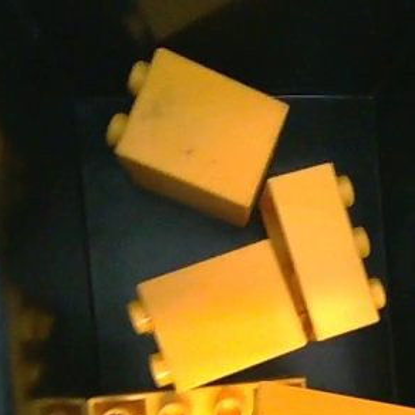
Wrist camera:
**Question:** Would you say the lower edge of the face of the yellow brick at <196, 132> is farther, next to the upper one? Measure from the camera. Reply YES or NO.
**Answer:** NO

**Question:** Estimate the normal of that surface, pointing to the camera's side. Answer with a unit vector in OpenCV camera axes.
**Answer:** [-0.03, -0.20, -0.98]

